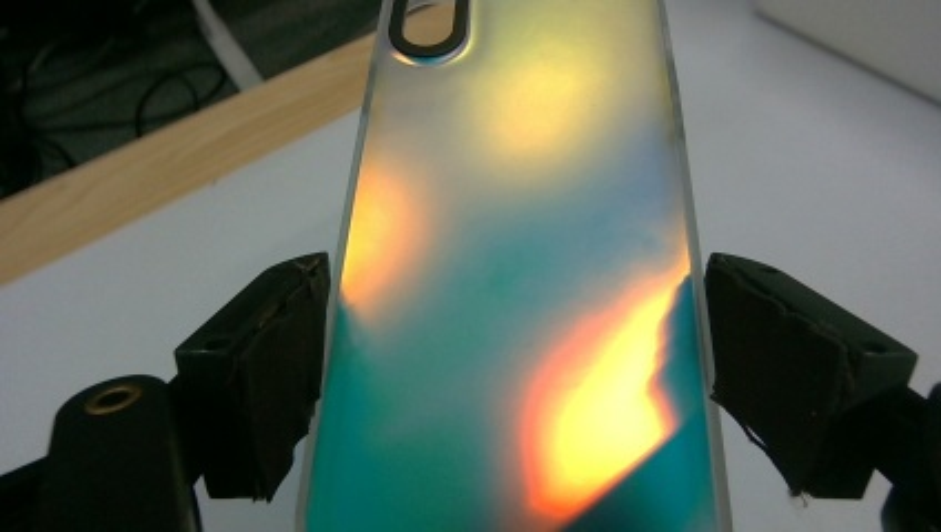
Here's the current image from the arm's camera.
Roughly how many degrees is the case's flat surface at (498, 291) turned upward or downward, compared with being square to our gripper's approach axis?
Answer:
Up by 37 degrees
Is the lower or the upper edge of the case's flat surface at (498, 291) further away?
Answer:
Upper
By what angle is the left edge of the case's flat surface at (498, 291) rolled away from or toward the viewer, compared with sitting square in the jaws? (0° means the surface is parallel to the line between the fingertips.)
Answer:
Away by 1 degree
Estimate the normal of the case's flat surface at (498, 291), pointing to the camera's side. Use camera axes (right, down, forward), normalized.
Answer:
[-0.03, -0.32, -0.95]
